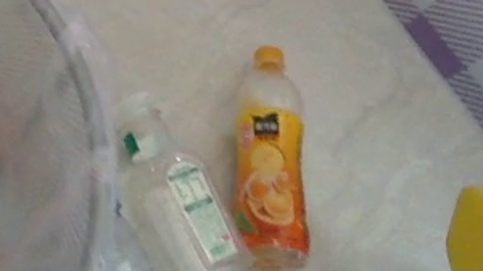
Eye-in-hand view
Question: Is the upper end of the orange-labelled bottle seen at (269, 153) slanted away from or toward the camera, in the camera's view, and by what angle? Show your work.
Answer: Ends: upper (264, 47); lower (273, 267)
Axis, lower to upper (right, down, forward): x=0.01, y=-0.85, z=0.52
Result: 31° away from the camera

